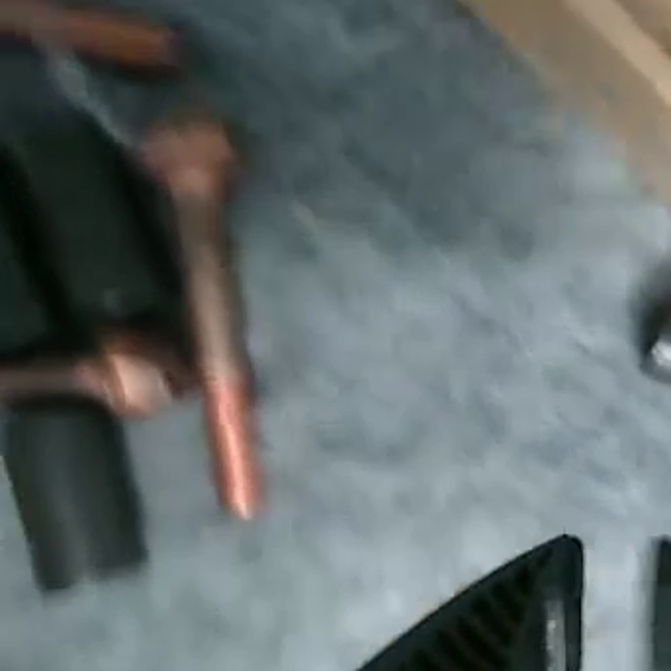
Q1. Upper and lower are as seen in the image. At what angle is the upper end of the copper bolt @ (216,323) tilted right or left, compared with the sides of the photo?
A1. 9° left

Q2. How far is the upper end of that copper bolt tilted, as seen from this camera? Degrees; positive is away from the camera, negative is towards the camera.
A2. -5

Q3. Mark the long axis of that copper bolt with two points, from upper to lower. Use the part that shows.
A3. (184,116) and (247,519)

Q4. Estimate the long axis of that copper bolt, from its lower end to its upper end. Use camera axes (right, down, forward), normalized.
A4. [-0.11, -0.99, -0.11]

